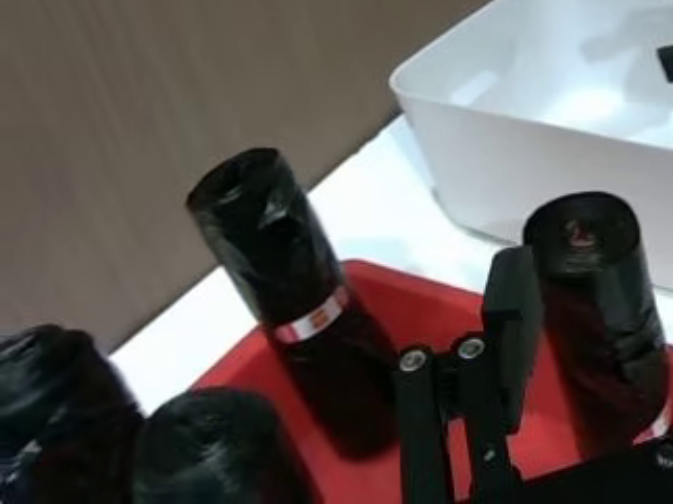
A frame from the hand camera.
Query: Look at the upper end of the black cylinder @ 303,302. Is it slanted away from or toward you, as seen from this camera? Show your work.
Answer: Ends: upper 223,162; lower 386,446
Axis, lower to upper (right, down, forward): x=-0.42, y=-0.76, z=-0.50
Result: Toward.
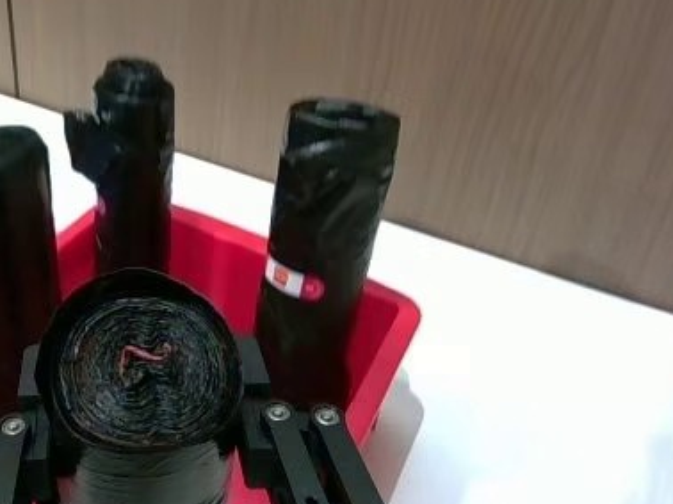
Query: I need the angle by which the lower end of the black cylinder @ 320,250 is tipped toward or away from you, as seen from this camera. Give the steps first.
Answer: Ends: lower 288,403; upper 351,102
Axis, upper to lower (right, down, forward): x=-0.20, y=0.85, z=0.48
Result: 31 deg away.
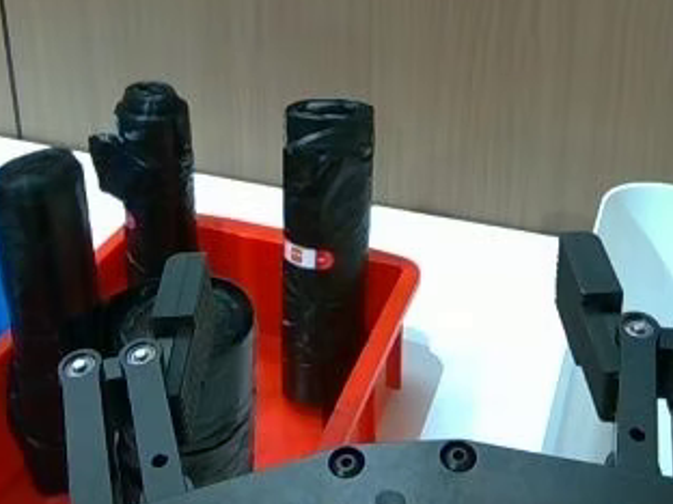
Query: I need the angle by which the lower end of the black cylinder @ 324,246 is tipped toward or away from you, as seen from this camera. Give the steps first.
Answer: Ends: lower 317,407; upper 331,99
Axis, upper to lower (right, down, forward): x=-0.04, y=0.90, z=0.44
Result: 27 deg away.
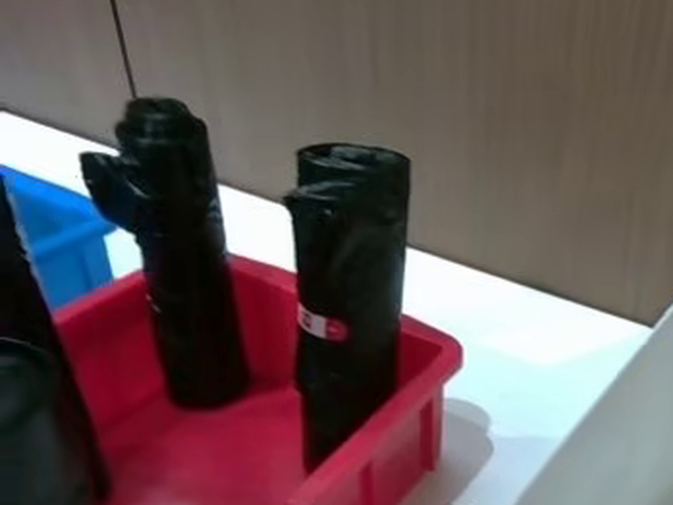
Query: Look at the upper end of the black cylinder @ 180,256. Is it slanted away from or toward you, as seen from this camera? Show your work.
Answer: Ends: upper 145,98; lower 215,406
Axis, lower to upper (right, down, forward): x=-0.08, y=-0.88, z=-0.47
Result: Toward.
